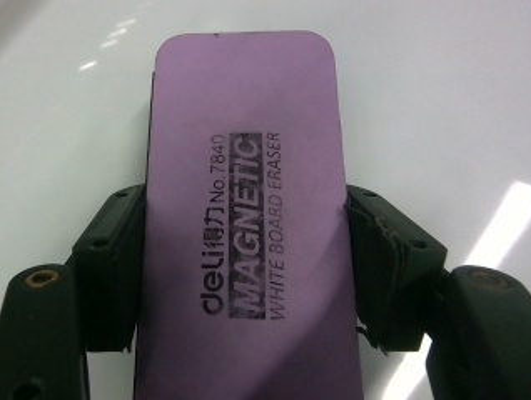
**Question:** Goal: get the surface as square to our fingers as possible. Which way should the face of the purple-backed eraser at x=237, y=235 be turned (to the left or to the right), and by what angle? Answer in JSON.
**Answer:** {"turn": "right", "degrees": 4}

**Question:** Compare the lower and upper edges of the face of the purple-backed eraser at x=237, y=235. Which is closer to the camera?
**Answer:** The lower edge

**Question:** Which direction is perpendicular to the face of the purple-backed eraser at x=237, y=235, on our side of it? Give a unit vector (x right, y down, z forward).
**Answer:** [0.10, -0.27, -0.96]

